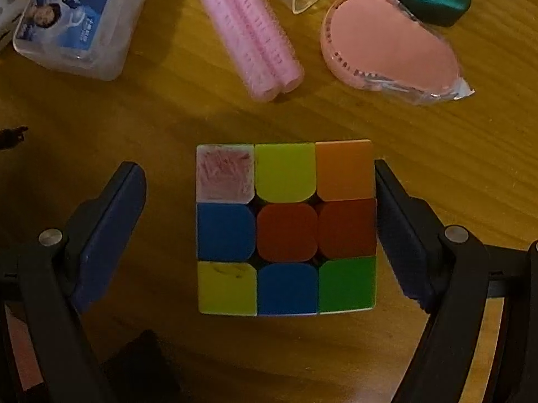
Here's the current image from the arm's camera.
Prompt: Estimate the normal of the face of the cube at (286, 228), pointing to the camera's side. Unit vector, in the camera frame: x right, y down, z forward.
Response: [-0.02, 0.04, -1.00]

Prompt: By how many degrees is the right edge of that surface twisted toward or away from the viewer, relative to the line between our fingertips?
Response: 4° toward.

